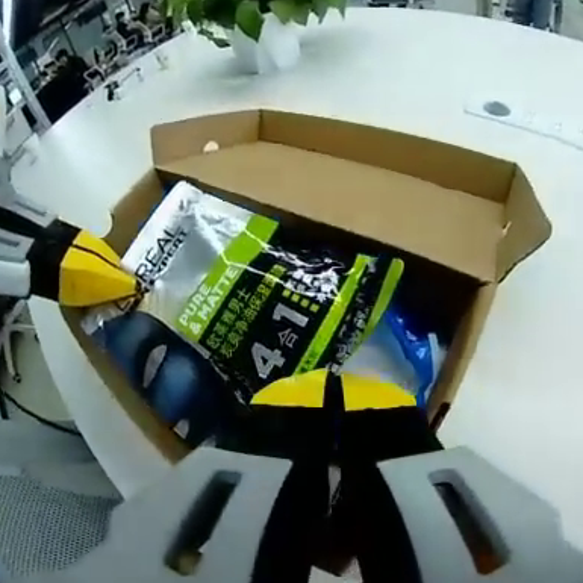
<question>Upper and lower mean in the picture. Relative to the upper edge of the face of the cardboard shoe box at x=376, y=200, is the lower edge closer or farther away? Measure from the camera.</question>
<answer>closer</answer>
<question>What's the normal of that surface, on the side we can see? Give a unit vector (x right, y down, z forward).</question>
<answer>[0.03, -0.80, -0.61]</answer>
